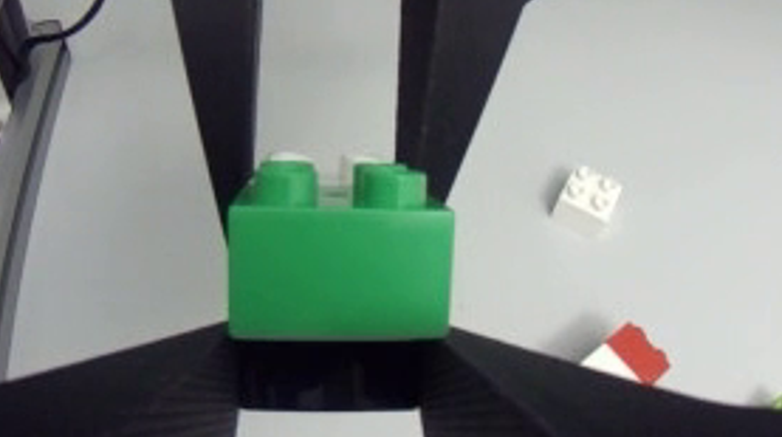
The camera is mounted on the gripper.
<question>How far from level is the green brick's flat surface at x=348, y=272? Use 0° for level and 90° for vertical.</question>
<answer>41°</answer>
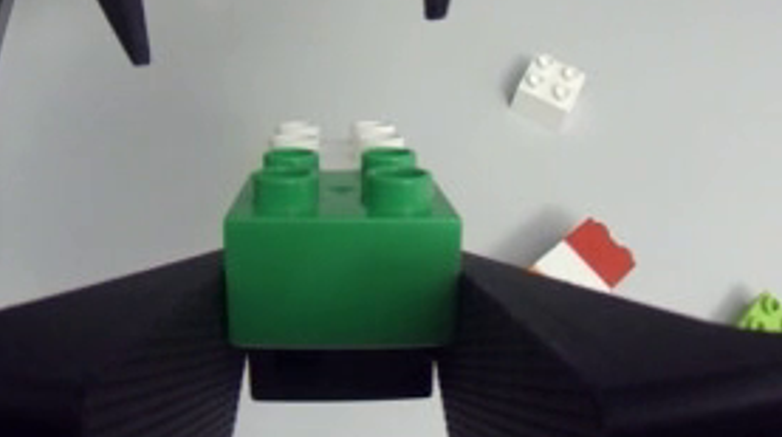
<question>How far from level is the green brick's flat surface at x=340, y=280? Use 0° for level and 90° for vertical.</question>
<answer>45°</answer>
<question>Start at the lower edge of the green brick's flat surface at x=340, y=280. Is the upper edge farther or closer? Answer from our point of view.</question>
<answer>closer</answer>
